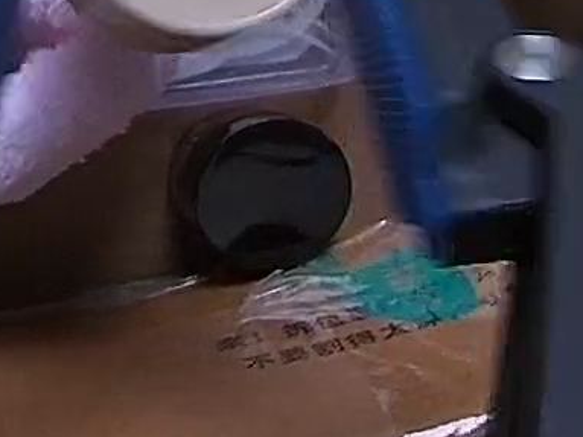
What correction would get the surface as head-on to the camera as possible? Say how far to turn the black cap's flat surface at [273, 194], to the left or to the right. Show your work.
Normal (right, down, forward): (0.32, 0.08, -0.94)
Result: turn it 18° to the left
